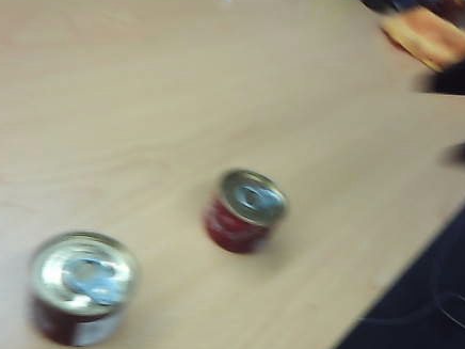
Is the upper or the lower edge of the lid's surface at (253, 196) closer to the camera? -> the lower edge
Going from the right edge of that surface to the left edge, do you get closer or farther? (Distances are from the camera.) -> closer
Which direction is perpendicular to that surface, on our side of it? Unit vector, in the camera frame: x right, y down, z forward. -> x=0.36, y=-0.69, z=-0.63
